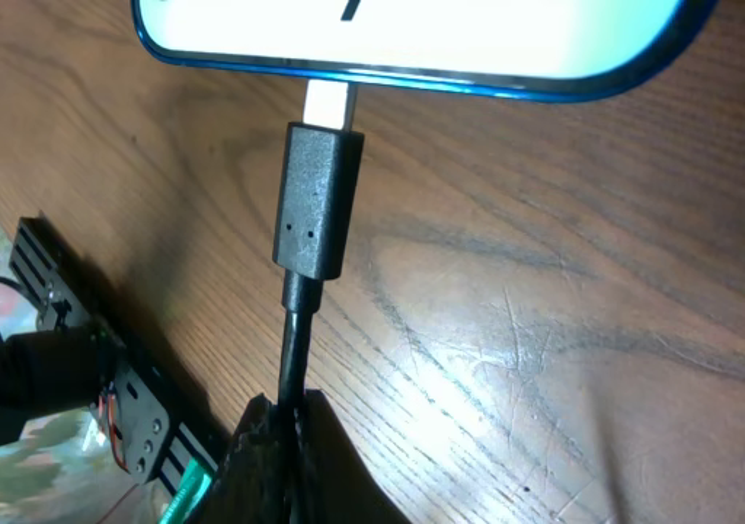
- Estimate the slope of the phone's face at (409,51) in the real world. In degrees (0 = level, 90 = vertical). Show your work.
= Normal (right, down, forward): [-0.38, 0.16, -0.91]
Up: [-0.47, 0.00, -0.88]
Result: 11 degrees.
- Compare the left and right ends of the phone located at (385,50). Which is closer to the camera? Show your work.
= Ends: left (135,37); right (688,67)
Axis, right to left (right, down, forward): [-0.91, -0.27, 0.32]
Result: The right end.
